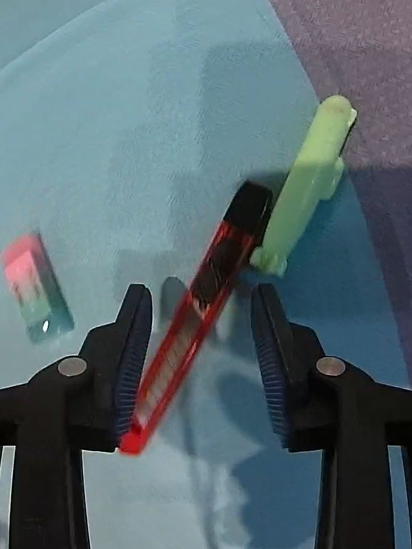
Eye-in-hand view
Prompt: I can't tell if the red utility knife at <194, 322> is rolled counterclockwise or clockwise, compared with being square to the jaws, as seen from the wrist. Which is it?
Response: clockwise

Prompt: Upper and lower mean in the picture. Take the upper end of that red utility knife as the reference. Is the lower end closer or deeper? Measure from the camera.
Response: deeper

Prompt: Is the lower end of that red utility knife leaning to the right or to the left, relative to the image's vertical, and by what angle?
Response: 27° to the left

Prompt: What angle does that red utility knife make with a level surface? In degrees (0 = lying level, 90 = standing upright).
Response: 3°

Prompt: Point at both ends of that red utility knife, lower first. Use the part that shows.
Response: <123, 454> and <260, 185>

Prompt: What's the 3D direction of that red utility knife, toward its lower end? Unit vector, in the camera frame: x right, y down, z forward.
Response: [-0.43, 0.88, 0.19]

